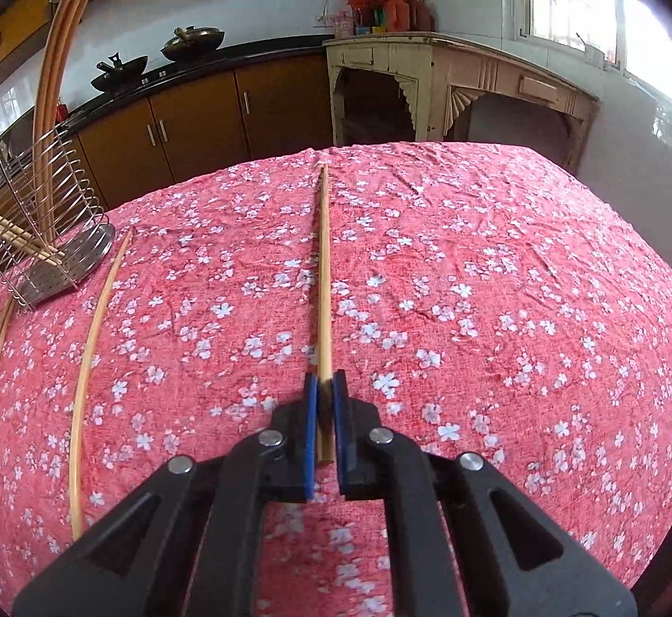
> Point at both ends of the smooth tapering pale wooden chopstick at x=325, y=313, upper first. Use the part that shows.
x=324, y=164 and x=325, y=462
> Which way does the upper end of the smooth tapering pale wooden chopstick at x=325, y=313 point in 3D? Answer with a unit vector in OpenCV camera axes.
(-0.03, -0.76, 0.65)
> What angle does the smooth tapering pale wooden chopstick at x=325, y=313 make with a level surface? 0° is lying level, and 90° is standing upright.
1 degree
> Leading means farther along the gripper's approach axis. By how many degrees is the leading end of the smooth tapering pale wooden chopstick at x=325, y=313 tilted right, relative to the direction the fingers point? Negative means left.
0
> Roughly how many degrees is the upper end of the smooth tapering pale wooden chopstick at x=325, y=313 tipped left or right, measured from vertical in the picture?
0 degrees
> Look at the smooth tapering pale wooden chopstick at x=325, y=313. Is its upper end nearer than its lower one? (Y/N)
N
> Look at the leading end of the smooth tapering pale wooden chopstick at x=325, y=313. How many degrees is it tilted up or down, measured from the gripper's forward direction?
up by 35 degrees
